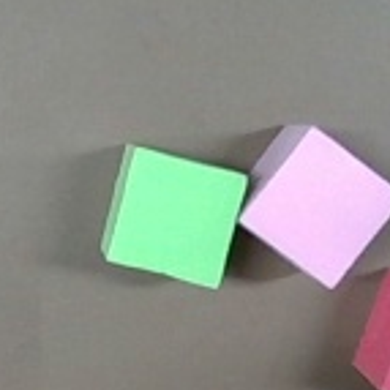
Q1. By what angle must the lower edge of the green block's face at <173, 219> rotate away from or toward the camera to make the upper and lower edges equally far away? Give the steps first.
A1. Normal (right, down, forward): [0.10, 0.08, -0.99]
Result: Turn it 6° toward the camera

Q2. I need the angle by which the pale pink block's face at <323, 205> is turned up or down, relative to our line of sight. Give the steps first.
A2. Normal (right, down, forward): [0.10, 0.09, -0.99]
Result: 6° down

